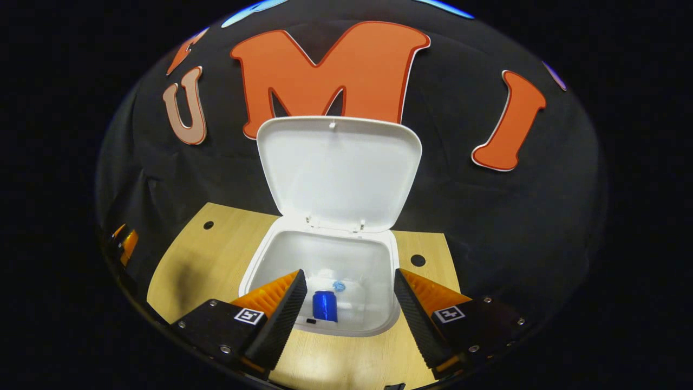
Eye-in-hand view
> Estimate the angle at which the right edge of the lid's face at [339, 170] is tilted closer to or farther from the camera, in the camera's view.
closer by 12°
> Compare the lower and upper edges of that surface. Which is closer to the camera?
upper
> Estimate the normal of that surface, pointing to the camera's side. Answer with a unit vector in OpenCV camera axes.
x=-0.14, y=0.63, z=-0.76
